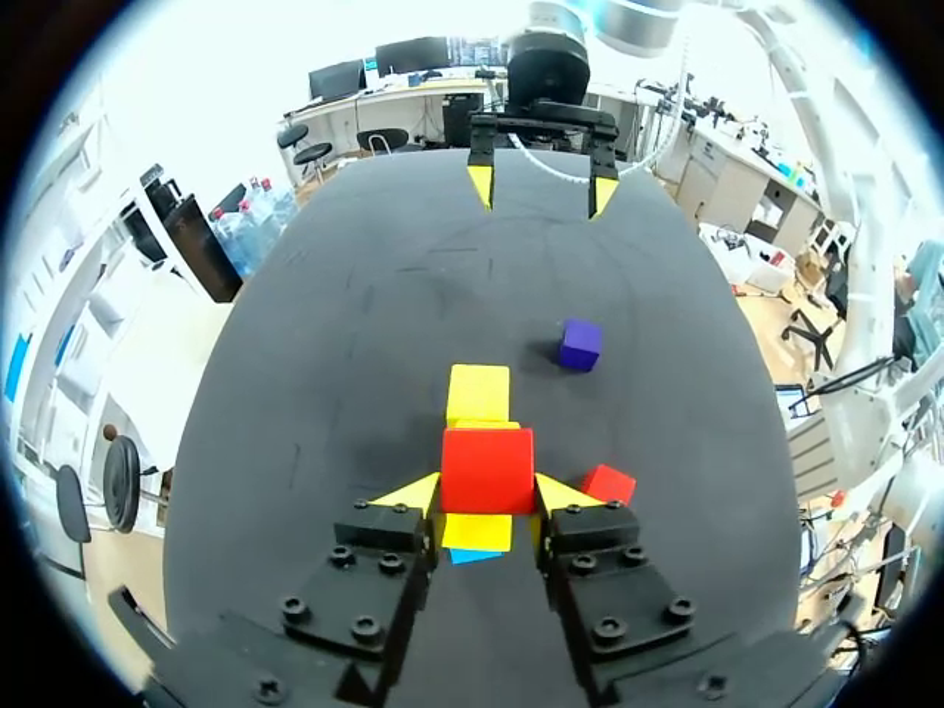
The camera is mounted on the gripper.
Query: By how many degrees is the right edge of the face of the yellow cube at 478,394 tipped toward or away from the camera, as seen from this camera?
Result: Toward the camera by 1°.
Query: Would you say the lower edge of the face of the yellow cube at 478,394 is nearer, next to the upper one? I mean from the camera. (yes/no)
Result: Yes.
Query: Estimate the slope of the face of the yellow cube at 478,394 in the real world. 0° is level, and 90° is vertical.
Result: 1°.
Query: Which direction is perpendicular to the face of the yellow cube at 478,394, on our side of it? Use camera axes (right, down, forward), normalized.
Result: (-0.03, -0.55, -0.84)
